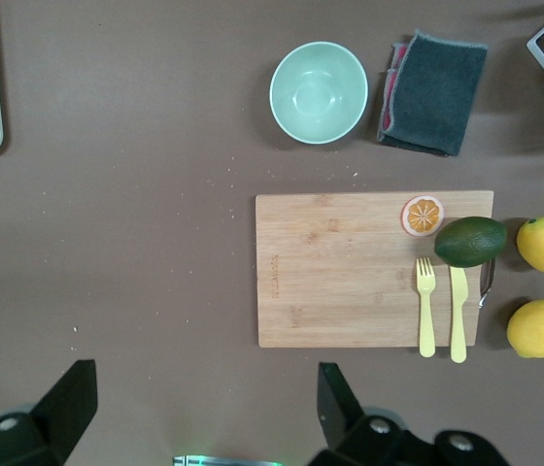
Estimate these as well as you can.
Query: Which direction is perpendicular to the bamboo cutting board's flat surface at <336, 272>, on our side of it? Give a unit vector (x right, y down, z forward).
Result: (0.03, 0.22, -0.97)
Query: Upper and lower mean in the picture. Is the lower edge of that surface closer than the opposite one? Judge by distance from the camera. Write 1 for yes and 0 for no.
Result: 0
